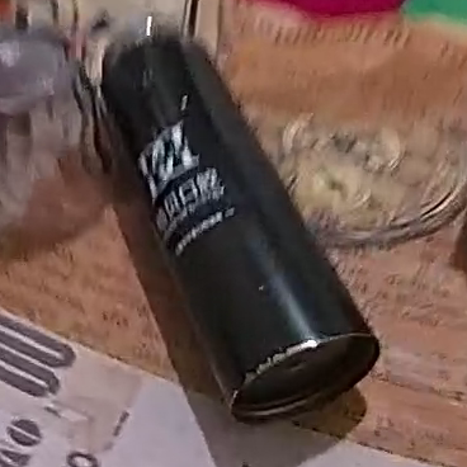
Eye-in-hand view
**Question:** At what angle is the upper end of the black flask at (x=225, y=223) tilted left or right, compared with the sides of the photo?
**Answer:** Left by 26 degrees.

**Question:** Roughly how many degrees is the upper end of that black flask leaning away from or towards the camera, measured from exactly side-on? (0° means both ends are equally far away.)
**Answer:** Away by 37 degrees.

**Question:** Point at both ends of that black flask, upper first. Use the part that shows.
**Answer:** (x=138, y=35) and (x=318, y=407)

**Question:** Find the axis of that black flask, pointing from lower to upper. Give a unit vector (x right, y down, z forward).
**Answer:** (-0.36, -0.76, 0.54)

